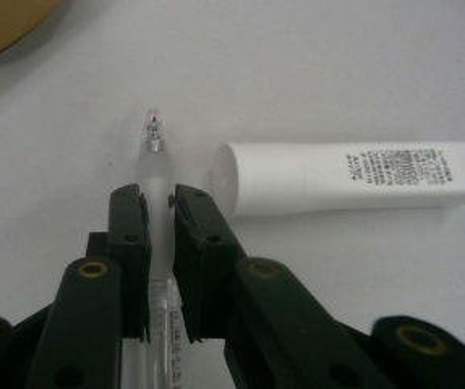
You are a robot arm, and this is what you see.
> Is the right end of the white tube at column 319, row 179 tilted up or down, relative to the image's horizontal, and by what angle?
2° up
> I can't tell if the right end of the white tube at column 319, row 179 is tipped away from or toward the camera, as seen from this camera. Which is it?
away from the camera
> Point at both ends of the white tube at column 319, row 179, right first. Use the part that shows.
column 464, row 174 and column 212, row 182
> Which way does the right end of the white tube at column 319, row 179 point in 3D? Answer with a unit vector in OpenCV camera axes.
x=0.92, y=-0.03, z=0.38
